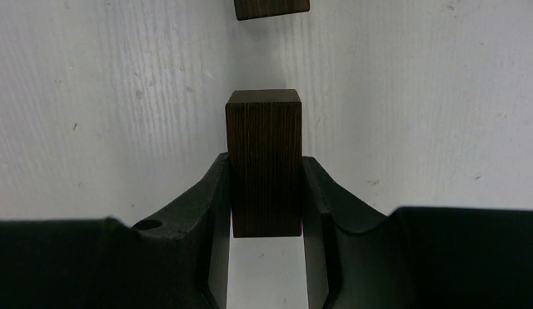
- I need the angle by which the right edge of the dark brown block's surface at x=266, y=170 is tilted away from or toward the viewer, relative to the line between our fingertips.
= 3 degrees away.
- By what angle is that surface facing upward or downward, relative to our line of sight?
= 20 degrees down.
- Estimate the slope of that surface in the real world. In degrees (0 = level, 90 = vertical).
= 7 degrees.
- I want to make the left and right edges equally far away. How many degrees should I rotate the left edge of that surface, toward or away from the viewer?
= Turn it 2 degrees away from the viewer.
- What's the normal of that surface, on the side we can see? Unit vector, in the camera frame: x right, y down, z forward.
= x=0.04, y=0.30, z=-0.95
